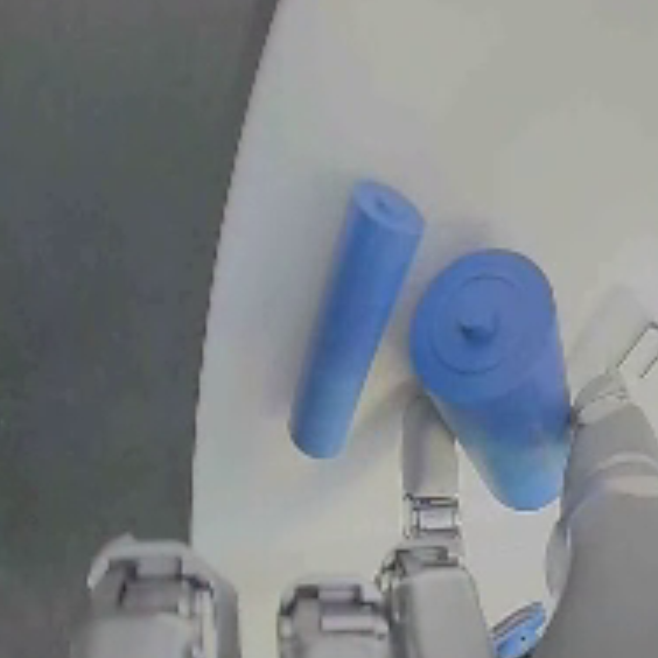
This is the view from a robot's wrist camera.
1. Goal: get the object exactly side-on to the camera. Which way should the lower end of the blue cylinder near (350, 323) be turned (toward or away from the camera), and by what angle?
turn it 36° toward the camera
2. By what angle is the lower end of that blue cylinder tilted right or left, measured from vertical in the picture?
19° left
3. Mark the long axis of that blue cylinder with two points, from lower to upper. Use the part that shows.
(308, 454) and (398, 193)
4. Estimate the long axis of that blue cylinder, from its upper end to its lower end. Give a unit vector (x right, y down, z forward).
(-0.29, 0.77, 0.57)
